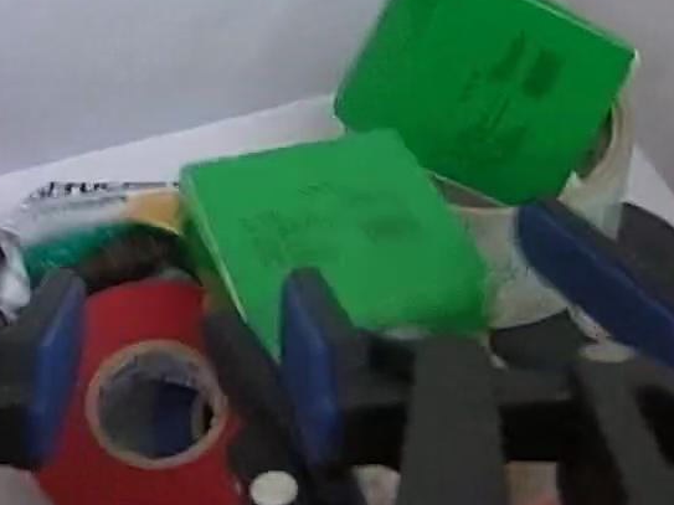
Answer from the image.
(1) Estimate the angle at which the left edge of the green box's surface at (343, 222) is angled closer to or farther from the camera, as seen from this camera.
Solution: 4° closer to the camera
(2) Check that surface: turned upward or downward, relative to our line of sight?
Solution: upward
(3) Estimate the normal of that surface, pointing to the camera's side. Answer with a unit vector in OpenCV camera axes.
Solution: (0.05, -0.65, -0.76)
